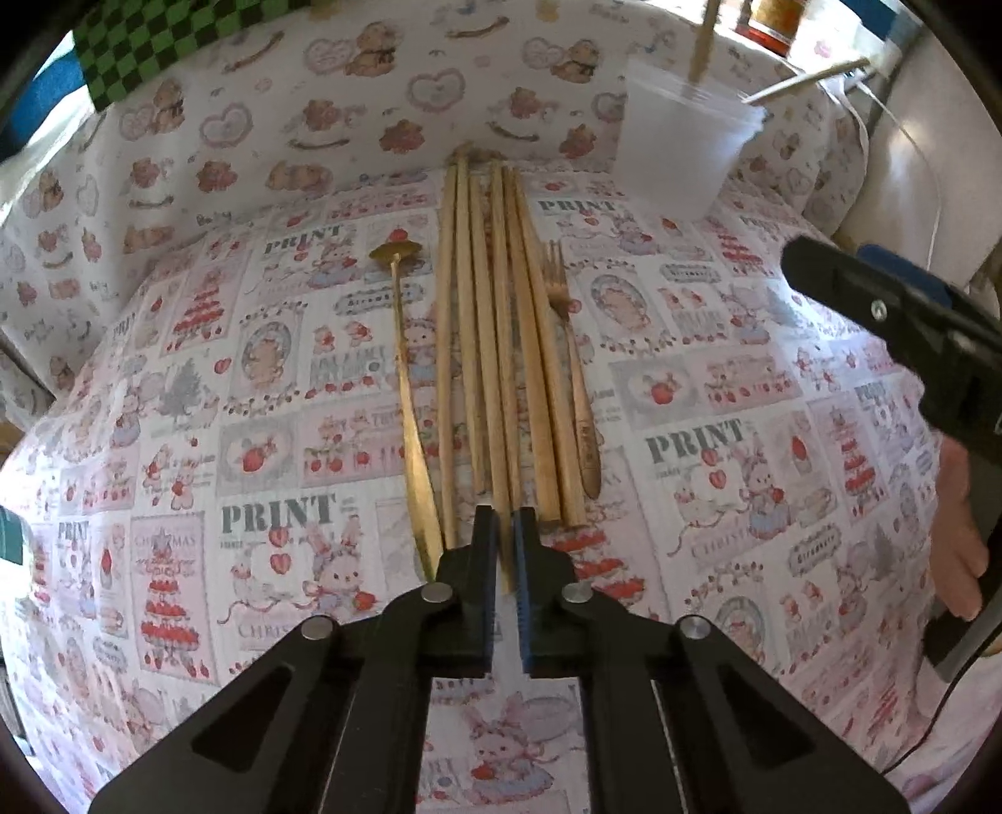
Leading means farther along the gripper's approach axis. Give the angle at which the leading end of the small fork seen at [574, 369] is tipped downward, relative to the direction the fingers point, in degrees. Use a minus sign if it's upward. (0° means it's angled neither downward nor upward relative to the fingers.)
-49
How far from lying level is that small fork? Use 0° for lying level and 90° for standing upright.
0°
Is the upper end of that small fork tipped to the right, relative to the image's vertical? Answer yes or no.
No
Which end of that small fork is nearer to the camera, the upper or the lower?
The lower end
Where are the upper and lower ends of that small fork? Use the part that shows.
[547, 241] and [595, 499]
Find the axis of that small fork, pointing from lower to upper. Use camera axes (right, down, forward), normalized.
[-0.06, -0.88, 0.46]
